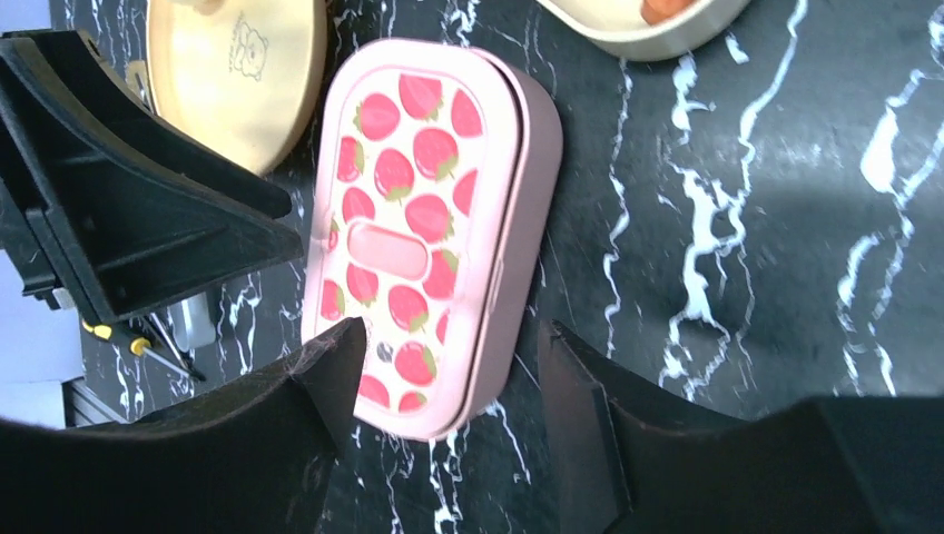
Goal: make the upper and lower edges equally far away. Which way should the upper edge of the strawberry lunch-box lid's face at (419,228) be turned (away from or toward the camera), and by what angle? Turn it 6° away from the camera
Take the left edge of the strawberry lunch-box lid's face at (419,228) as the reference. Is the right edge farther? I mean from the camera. No
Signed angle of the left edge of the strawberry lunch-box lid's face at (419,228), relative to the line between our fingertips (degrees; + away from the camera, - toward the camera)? 28
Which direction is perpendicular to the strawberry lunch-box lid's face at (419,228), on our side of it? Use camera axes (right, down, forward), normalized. [-0.46, 0.15, -0.87]
